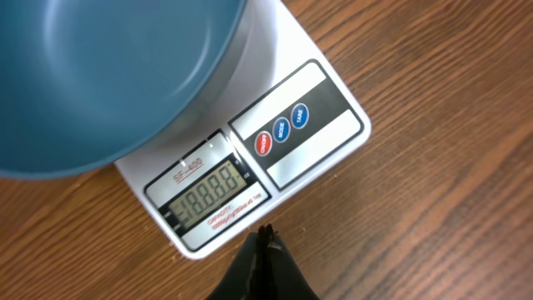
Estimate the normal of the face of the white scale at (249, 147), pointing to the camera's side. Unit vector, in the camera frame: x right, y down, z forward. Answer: (-0.07, 0.06, -1.00)
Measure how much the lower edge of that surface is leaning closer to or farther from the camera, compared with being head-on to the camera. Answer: 3° farther
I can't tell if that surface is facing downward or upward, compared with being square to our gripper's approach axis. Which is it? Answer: Up
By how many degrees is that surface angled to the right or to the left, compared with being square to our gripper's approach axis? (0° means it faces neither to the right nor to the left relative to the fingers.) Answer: 4° left
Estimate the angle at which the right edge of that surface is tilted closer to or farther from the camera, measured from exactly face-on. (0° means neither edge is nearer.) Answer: 7° closer
